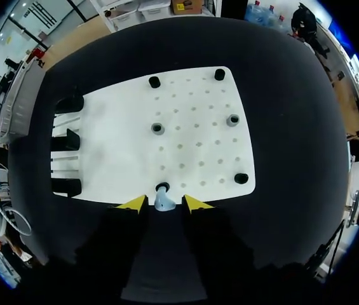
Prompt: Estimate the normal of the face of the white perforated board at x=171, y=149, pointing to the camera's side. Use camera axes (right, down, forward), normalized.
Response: (-0.07, -0.11, -0.99)

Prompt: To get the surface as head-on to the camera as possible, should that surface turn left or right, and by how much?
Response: Turn it 8 deg right

